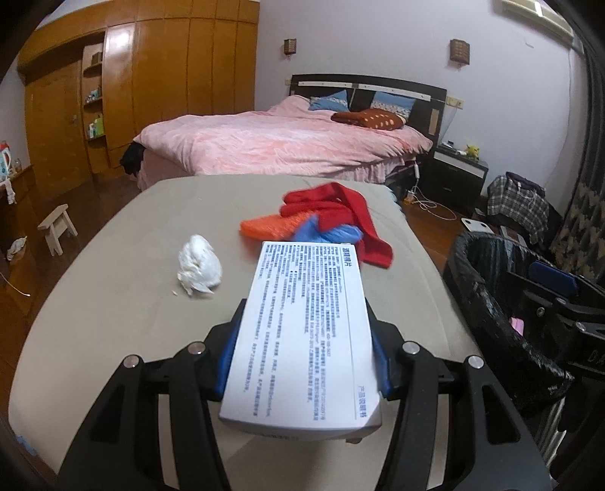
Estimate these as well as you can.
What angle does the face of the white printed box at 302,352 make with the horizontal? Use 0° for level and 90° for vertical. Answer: 3 degrees
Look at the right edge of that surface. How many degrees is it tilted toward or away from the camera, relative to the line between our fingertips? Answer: Away by 1 degree
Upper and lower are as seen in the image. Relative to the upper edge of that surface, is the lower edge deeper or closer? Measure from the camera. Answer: Closer
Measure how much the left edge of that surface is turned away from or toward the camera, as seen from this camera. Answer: Toward by 1 degree
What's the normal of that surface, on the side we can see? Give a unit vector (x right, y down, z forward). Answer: (0.02, -0.82, -0.57)
